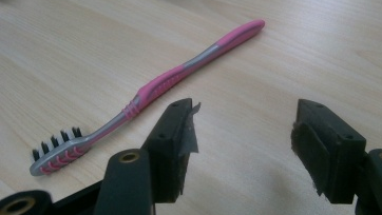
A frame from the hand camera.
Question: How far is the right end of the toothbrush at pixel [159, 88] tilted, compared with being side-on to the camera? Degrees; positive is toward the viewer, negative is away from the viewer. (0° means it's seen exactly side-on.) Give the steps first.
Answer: Ends: right [262, 18]; left [32, 174]
Axis, left to right (right, down, forward): (0.78, -0.59, 0.20)
Result: -11

